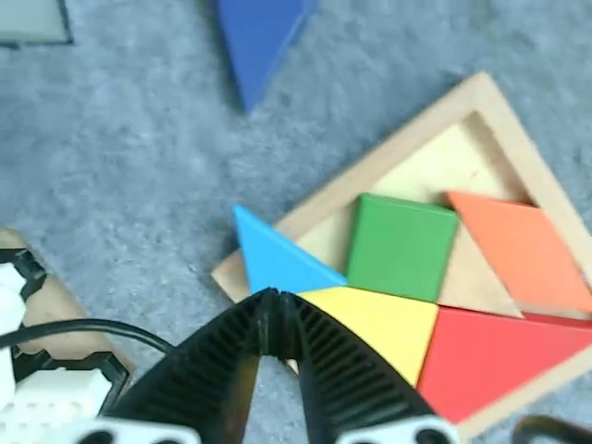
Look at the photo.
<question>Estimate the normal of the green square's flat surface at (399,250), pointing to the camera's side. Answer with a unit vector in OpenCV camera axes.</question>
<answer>x=-0.04, y=0.25, z=-0.97</answer>
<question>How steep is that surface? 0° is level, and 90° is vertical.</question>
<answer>0 degrees.</answer>
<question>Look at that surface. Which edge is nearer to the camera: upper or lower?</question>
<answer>Upper.</answer>
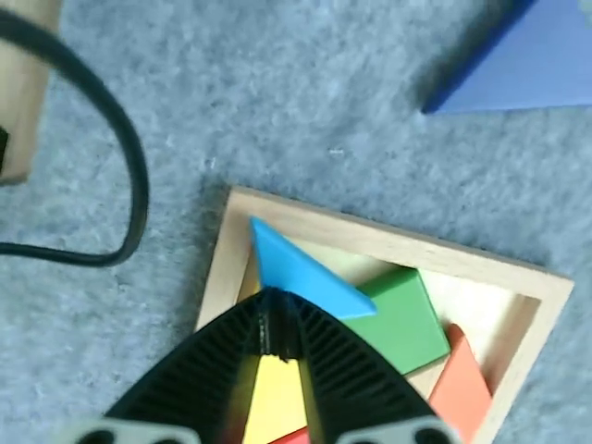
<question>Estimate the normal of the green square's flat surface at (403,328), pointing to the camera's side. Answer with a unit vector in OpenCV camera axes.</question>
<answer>x=0.10, y=0.32, z=-0.94</answer>
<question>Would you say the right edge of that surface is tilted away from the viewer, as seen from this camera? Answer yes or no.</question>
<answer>Yes.</answer>
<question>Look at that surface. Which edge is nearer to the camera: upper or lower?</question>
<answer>Upper.</answer>
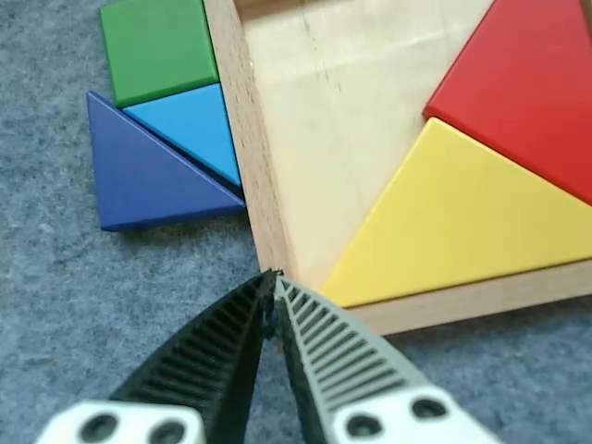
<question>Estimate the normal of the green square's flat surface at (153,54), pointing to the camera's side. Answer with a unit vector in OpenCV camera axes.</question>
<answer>x=-0.13, y=-0.08, z=-0.99</answer>
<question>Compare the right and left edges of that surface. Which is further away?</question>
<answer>Left.</answer>
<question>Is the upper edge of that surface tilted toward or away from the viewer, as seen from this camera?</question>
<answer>Away.</answer>
